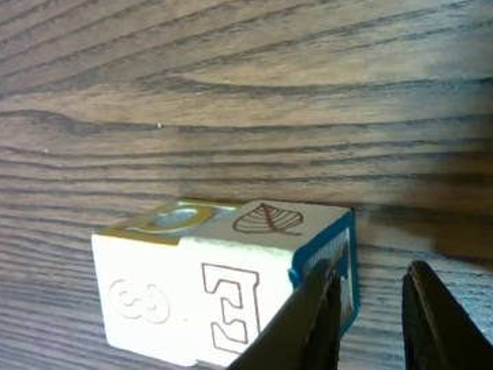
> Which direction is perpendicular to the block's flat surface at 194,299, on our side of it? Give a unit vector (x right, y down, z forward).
x=-0.58, y=0.25, z=-0.78
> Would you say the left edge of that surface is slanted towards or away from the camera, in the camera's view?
away from the camera
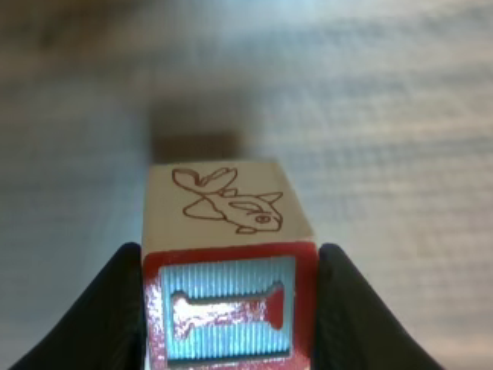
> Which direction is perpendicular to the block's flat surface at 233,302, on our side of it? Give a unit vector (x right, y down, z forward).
x=0.15, y=0.35, z=-0.93
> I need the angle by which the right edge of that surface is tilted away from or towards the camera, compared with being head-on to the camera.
9° away from the camera
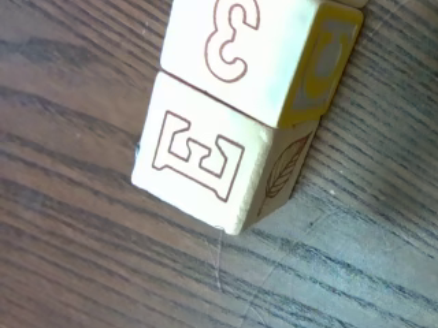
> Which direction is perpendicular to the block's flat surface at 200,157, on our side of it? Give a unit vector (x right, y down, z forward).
x=-0.53, y=0.22, z=-0.82
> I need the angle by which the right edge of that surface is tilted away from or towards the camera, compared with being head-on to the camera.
35° towards the camera
